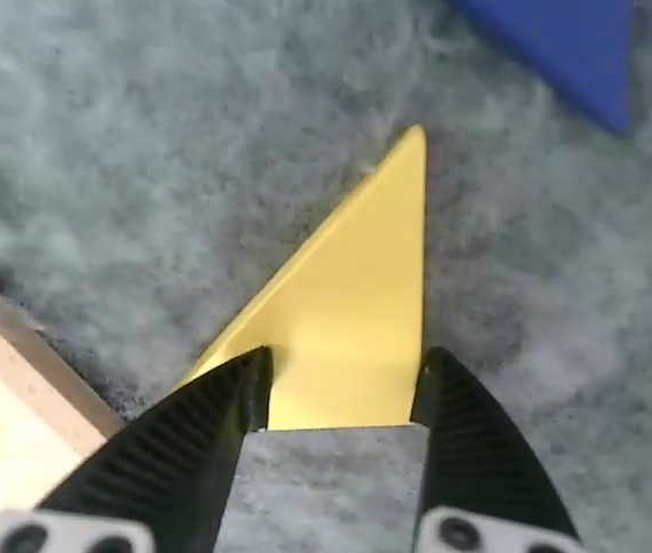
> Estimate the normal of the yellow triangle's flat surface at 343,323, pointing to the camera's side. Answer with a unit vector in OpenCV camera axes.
x=0.01, y=0.41, z=-0.91
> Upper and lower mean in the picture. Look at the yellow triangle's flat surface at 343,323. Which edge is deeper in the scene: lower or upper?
lower
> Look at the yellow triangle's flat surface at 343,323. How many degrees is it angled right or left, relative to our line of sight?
right by 3 degrees
